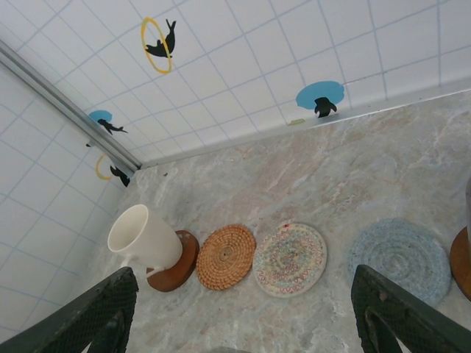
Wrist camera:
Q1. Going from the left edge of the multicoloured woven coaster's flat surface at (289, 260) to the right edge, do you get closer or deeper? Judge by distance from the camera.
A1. Closer

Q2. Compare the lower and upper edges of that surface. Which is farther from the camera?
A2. Upper

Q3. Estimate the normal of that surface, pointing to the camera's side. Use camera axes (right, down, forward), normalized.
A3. [-0.53, -0.60, -0.60]

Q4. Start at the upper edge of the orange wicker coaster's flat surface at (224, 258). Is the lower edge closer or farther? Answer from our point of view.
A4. Closer

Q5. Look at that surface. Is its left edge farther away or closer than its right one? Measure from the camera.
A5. Farther away

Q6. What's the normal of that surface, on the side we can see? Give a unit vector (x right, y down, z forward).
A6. [-0.50, -0.60, -0.62]

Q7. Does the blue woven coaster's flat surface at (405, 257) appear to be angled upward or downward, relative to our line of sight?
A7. Up

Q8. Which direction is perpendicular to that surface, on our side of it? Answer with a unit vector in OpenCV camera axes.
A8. [-0.52, -0.60, -0.60]

